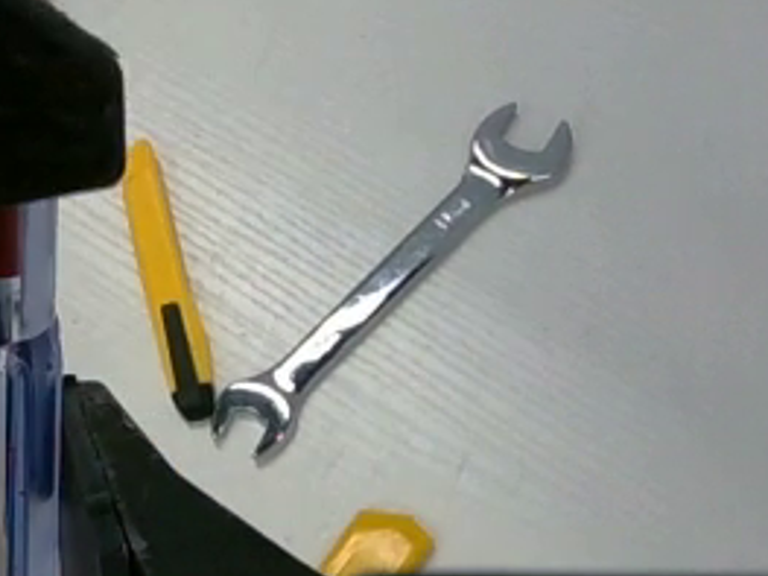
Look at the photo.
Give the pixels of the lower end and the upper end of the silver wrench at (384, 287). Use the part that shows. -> (225, 448) and (554, 113)
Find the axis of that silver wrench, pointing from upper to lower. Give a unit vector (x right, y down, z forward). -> (-0.66, 0.71, -0.25)
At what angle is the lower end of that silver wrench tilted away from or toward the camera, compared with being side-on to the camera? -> 15° toward the camera
